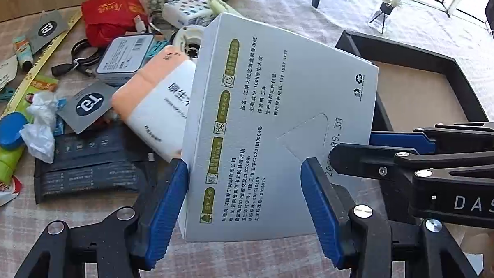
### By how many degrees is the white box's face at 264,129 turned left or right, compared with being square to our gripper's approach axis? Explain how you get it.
Normal (right, down, forward): [0.36, 0.17, -0.92]
Fingers: [-0.02, -0.42, 0.91]
Result: 21 degrees right

